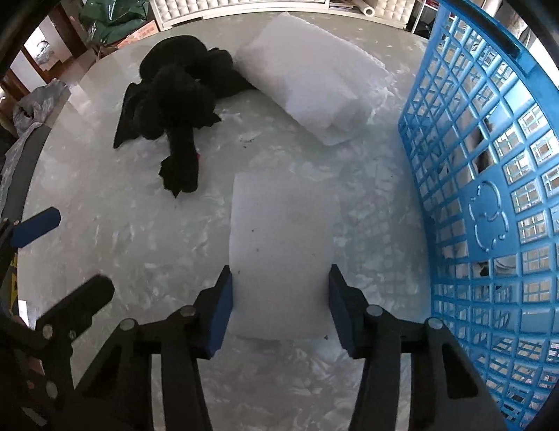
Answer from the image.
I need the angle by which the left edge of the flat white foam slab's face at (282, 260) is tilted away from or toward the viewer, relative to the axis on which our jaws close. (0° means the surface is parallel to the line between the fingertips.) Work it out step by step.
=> Normal (right, down, forward): [-0.01, -0.23, -0.97]
Line between the fingertips: [1.00, 0.00, -0.01]
Result: 0 deg.
